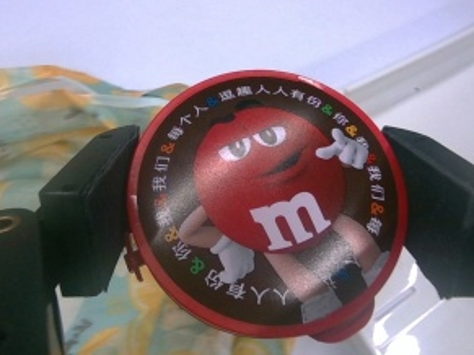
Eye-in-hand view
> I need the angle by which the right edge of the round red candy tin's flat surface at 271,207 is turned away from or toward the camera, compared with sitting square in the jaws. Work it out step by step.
Normal (right, down, forward): [0.06, -0.37, -0.93]
Line between the fingertips: [1.00, 0.00, 0.01]
Result: Away from the camera by 3 degrees.
